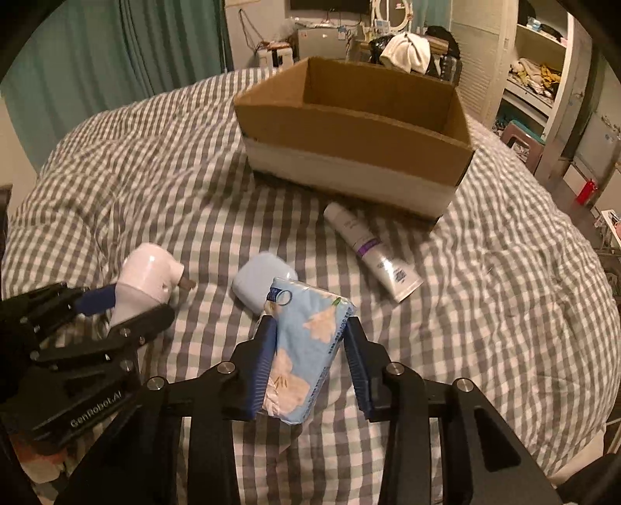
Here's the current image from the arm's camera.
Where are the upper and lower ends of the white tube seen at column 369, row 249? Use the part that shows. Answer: column 327, row 206 and column 410, row 294
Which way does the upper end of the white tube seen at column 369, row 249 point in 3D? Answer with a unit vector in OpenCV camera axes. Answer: (-0.55, -0.68, 0.48)
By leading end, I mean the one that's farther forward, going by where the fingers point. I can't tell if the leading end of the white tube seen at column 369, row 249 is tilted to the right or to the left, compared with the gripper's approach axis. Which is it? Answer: to the left
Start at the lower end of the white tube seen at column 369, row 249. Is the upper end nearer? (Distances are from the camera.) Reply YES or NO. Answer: NO
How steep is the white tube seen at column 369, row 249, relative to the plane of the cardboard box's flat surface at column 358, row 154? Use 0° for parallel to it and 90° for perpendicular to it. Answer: 35°
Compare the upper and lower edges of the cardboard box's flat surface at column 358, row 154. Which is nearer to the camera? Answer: the upper edge
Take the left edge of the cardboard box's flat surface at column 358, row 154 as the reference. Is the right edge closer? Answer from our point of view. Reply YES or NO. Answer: YES
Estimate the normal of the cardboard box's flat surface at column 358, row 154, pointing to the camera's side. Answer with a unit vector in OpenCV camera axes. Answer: (-0.35, 0.80, -0.49)
